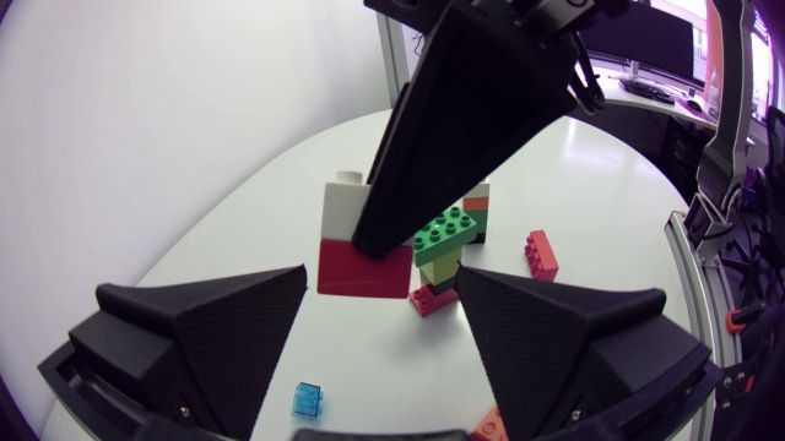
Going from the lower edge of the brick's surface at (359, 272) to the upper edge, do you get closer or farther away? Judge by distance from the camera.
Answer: Closer
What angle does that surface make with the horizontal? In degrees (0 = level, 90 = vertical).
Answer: 58°
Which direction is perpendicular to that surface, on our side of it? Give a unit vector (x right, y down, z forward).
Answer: [0.16, 0.11, -0.98]
